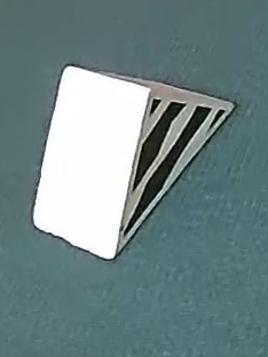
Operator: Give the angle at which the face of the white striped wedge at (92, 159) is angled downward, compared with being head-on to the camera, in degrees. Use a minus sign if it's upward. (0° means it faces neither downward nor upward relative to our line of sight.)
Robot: 0
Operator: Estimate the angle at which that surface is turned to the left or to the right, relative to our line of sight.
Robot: 39 deg to the left
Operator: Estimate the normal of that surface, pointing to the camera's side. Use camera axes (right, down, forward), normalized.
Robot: [-0.59, 0.02, -0.81]
